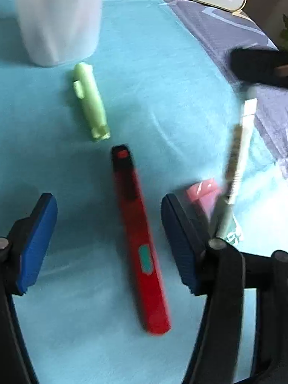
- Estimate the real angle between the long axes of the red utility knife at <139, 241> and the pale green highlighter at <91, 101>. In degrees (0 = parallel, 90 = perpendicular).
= 8 degrees
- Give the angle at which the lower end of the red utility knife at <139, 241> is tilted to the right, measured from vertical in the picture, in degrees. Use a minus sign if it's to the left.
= 12
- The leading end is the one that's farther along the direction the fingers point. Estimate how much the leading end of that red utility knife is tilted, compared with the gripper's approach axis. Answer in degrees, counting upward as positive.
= 50
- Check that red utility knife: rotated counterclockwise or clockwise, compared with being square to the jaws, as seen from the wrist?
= CCW
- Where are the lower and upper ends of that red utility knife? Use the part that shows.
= <159, 335> and <118, 145>
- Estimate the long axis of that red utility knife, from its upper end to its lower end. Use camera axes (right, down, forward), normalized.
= x=0.23, y=0.96, z=-0.17
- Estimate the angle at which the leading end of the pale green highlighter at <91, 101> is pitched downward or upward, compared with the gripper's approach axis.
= 53 degrees up
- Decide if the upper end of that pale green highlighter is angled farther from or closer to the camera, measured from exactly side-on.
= farther
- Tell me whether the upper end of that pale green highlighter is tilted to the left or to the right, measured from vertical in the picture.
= left
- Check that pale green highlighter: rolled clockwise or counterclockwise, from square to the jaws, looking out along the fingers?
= CCW
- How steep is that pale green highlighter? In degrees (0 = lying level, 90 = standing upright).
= 5 degrees
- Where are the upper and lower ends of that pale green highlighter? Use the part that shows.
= <78, 63> and <103, 140>
